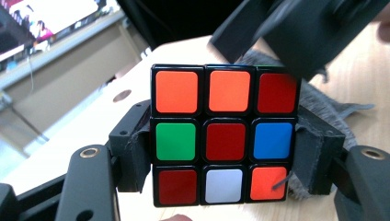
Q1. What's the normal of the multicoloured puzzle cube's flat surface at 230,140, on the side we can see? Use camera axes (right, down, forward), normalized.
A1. x=0.04, y=0.17, z=-0.99

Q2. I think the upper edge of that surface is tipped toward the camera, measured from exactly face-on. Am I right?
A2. yes

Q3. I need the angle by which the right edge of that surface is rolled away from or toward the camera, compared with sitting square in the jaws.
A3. 2 deg away from the camera

